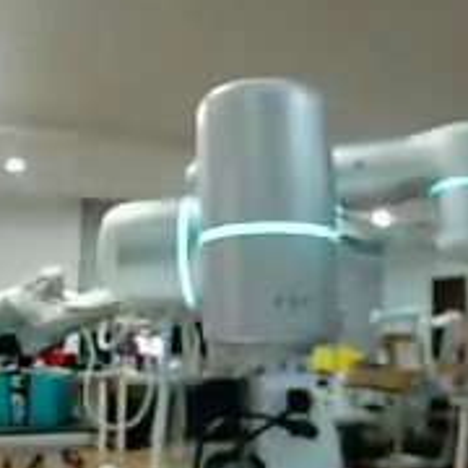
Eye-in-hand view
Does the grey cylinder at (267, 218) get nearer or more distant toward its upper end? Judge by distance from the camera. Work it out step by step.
Ends: upper (255, 80); lower (275, 357)
Axis, lower to upper (right, down, forward): x=-0.06, y=-0.98, z=0.20
Result: More distant
